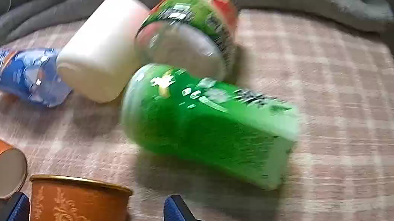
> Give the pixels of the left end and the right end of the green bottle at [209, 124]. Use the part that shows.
[124, 96] and [291, 156]
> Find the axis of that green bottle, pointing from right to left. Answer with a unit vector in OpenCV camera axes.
[-0.94, -0.29, 0.16]
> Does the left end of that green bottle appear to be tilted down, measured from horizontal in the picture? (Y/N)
N
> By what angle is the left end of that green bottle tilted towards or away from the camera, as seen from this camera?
6 degrees away from the camera
